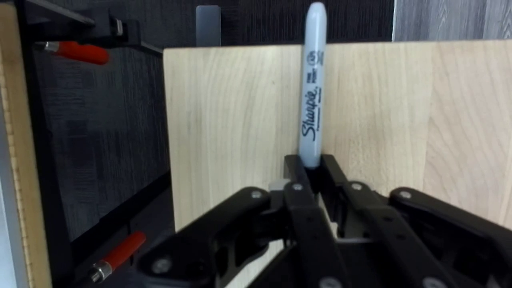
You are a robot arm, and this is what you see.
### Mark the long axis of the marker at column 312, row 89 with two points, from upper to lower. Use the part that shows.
column 316, row 2 and column 309, row 168

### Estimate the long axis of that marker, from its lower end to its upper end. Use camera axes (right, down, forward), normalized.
[0.02, -0.99, -0.13]

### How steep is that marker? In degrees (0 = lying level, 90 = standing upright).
3 degrees

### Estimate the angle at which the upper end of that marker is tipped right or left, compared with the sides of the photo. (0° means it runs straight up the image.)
right by 3 degrees

